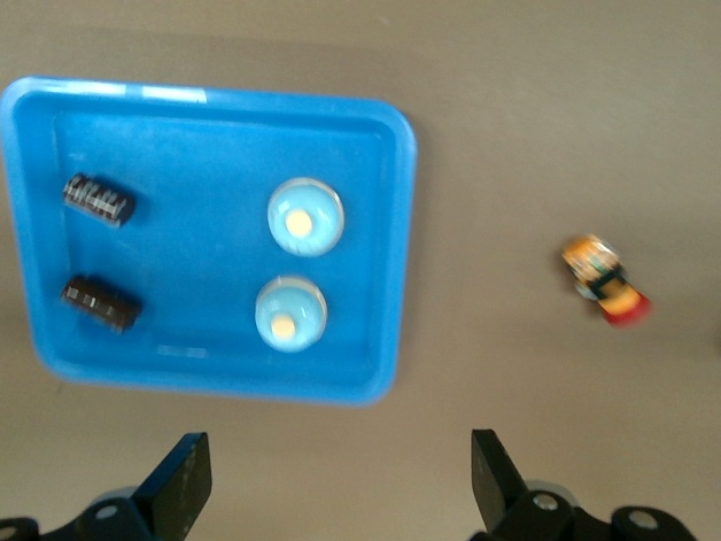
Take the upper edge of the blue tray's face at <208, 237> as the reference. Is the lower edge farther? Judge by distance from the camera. Yes
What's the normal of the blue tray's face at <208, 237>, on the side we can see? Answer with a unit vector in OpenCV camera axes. x=-0.05, y=0.27, z=-0.96
